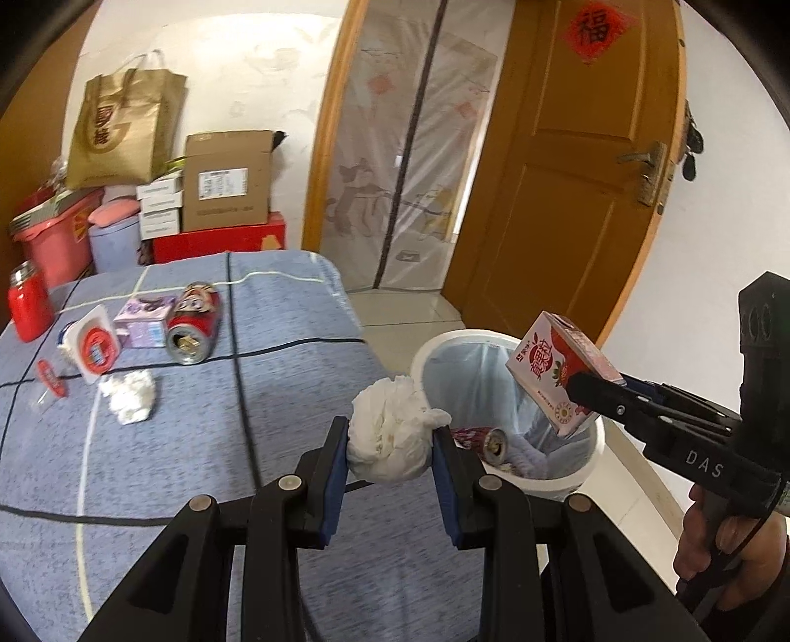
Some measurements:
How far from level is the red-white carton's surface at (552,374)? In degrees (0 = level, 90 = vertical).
78 degrees

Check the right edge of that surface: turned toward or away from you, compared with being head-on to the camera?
toward me

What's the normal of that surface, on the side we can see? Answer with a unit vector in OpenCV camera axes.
(-0.83, -0.07, -0.56)

